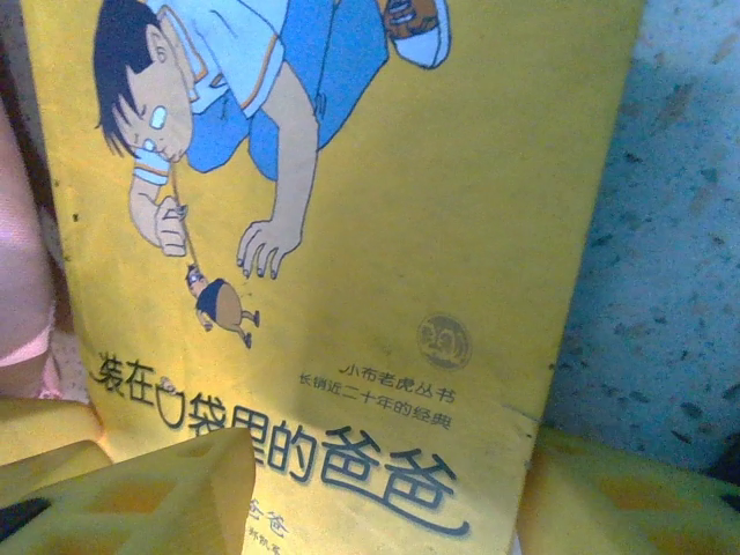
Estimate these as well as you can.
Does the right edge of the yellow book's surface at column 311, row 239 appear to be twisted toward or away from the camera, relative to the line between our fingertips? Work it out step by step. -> Normal (right, down, forward): [-0.46, 0.21, -0.86]
Line between the fingertips: [1.00, -0.01, -0.01]
Result: toward
